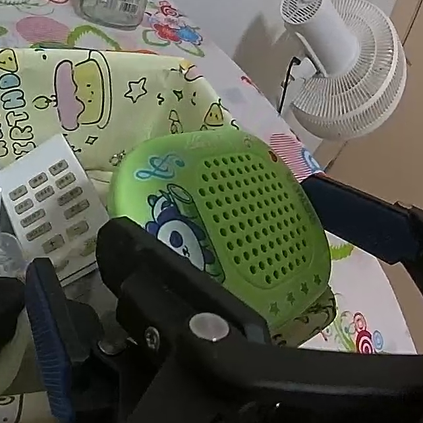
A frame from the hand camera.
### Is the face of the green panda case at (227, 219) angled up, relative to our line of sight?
Yes

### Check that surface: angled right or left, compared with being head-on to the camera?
Right

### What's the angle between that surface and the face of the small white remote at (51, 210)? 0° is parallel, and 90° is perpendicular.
35°

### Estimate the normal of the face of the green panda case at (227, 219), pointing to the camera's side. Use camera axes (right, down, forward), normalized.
[0.57, -0.49, -0.65]

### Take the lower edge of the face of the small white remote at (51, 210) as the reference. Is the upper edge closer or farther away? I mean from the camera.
Farther away

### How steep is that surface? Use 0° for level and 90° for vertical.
31°

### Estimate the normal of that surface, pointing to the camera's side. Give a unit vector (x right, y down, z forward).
[0.03, -0.42, -0.91]

